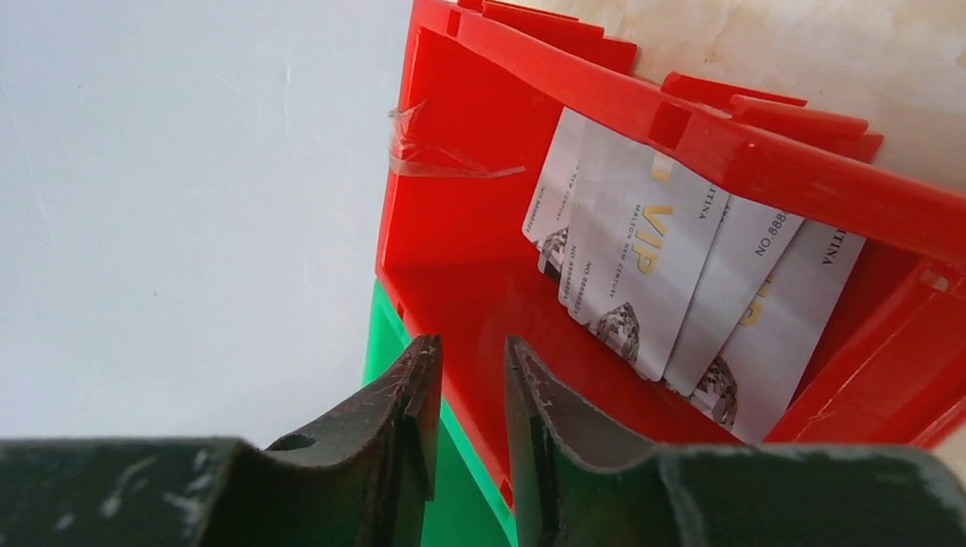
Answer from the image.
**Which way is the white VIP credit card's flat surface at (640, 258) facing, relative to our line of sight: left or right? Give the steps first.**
Normal (right, down, forward): [-0.84, 0.11, -0.53]
Result: Left

